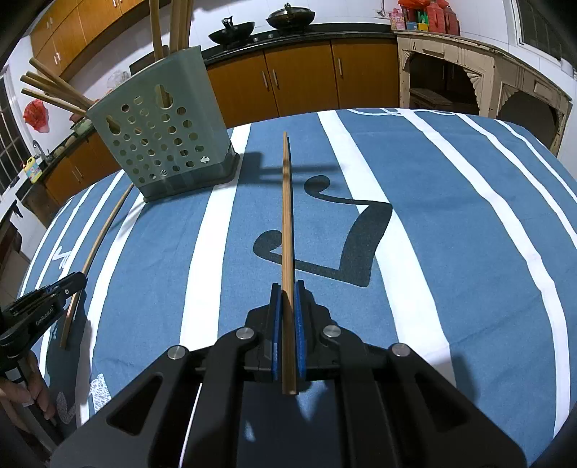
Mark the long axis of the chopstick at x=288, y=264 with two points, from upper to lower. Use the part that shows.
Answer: x=286, y=131 and x=289, y=394
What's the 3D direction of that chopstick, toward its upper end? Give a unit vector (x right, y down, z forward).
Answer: (-0.01, -0.74, 0.67)
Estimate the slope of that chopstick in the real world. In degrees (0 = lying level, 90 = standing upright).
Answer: 2°
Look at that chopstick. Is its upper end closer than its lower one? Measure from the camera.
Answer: nope
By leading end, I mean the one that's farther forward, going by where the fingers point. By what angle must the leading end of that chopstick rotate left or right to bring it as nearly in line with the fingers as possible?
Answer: turn it right by 1°
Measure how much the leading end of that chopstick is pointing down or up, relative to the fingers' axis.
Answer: up by 33°
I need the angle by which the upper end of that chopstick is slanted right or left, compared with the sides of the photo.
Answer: left by 1°
